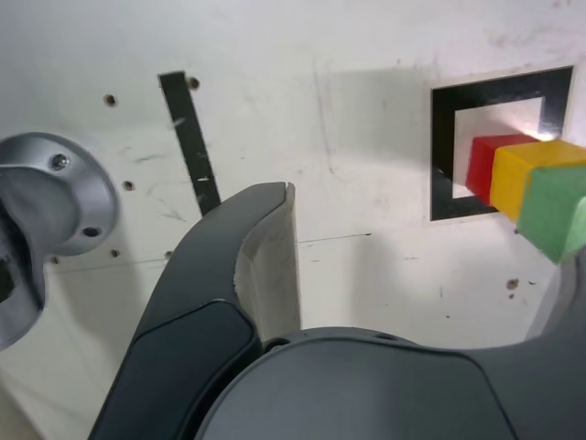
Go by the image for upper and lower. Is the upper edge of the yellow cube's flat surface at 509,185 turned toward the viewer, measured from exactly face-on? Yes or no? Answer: Yes
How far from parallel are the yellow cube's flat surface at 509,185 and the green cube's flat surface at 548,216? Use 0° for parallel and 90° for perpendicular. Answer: 2°
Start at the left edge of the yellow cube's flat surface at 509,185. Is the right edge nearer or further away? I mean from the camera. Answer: Nearer
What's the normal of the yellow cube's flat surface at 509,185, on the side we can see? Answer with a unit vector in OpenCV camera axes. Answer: [-0.99, 0.09, 0.09]
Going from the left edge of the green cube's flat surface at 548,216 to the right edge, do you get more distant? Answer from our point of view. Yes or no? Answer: No
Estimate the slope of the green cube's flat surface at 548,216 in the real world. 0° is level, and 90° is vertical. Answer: 89°
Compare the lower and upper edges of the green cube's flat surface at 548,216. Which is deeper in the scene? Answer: Lower
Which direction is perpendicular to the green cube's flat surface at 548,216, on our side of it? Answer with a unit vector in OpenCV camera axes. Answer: [-0.99, 0.11, 0.06]
